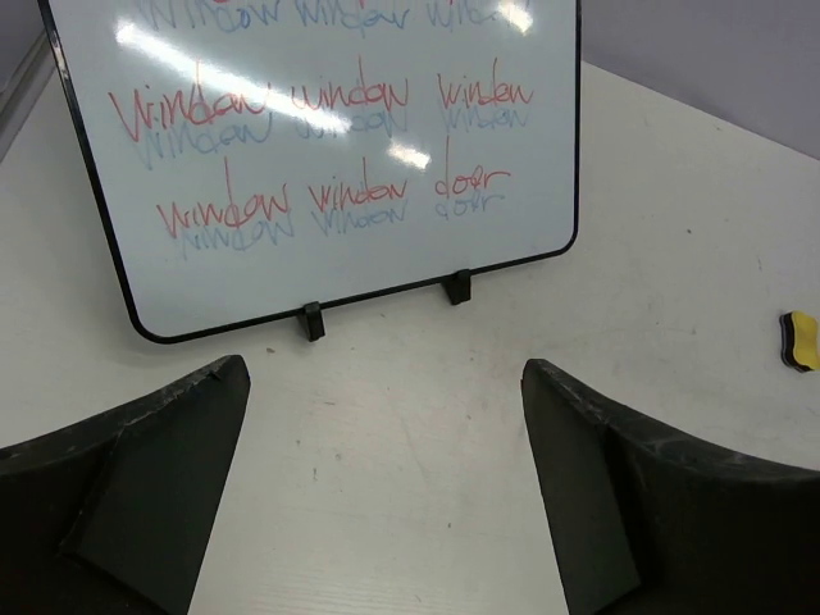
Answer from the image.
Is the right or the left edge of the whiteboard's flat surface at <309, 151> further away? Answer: The right edge.
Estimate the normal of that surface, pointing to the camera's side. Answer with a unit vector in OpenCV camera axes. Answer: (0.43, 0.27, -0.86)
